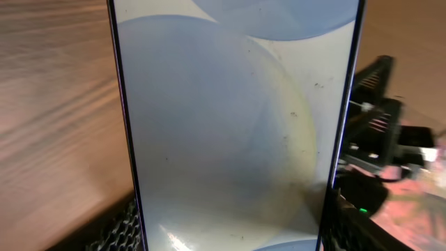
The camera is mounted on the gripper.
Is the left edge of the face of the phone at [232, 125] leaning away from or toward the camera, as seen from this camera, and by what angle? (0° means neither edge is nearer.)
Toward by 4 deg.
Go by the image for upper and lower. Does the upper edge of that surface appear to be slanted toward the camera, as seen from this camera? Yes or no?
Yes.
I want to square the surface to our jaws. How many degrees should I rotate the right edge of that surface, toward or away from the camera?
Turn it toward the camera by 2 deg.
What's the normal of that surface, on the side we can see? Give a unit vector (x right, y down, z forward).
[0.03, 0.34, -0.94]
